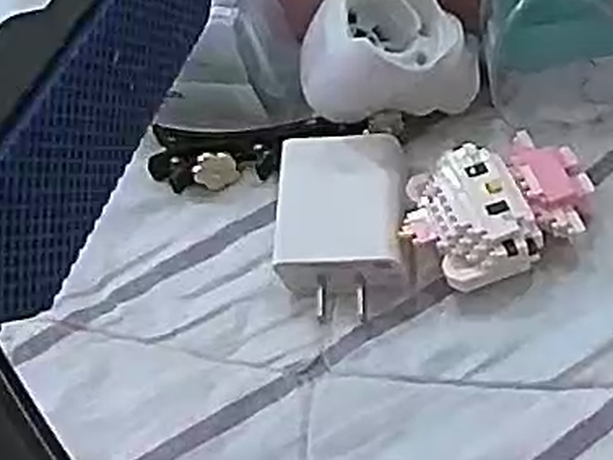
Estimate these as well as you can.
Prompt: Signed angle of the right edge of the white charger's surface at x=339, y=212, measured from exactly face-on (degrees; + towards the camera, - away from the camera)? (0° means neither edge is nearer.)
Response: 18

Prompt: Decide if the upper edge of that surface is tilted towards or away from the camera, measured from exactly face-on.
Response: away

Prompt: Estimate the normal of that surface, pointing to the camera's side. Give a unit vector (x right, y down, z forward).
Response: x=-0.28, y=-0.49, z=-0.83

